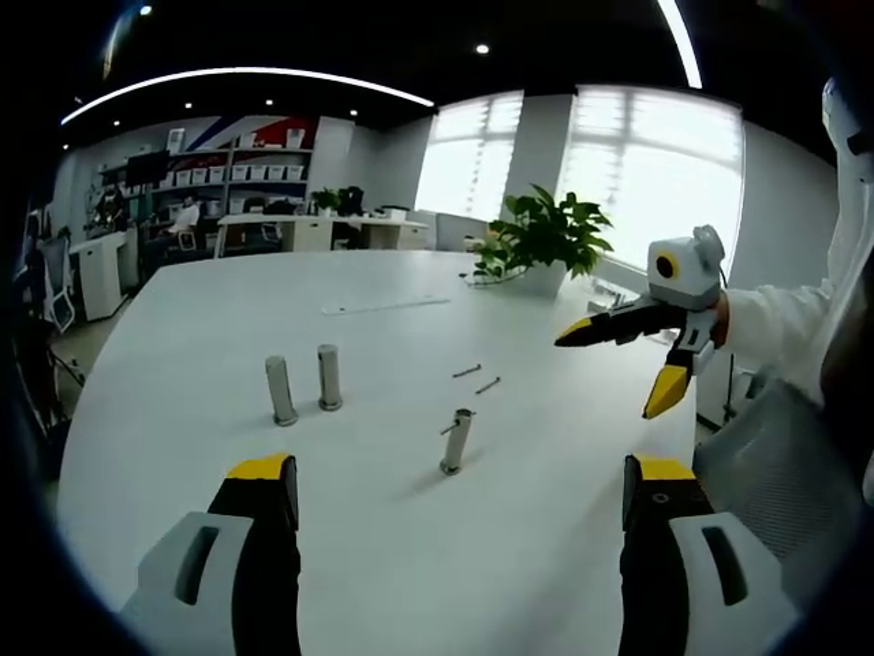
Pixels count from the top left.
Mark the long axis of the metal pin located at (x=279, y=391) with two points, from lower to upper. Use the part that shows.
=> (x=287, y=426) and (x=274, y=355)
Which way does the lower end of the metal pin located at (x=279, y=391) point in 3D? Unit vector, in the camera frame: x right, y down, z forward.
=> (-0.13, 0.92, 0.37)
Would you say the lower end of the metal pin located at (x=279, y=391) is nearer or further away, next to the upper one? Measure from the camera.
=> Further away.
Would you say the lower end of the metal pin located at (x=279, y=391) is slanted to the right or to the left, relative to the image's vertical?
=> Right.
